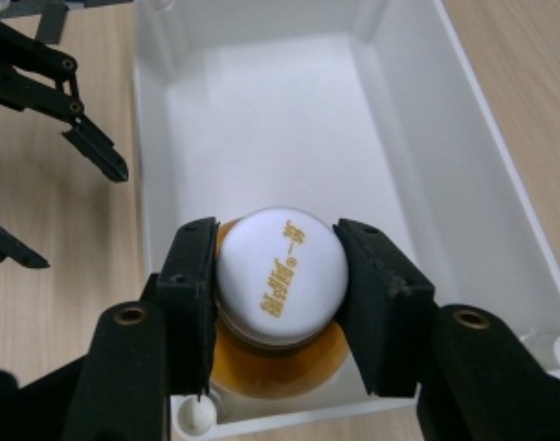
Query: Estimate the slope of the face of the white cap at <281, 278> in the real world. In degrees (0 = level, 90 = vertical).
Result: 2°
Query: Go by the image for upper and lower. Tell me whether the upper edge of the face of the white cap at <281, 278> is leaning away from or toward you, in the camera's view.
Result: away
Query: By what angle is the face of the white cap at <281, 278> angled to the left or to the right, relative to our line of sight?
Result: right by 8°
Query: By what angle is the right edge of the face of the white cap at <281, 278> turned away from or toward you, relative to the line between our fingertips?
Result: away by 1°
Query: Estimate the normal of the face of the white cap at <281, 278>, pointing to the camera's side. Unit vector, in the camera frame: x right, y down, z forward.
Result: (0.13, -0.35, -0.93)
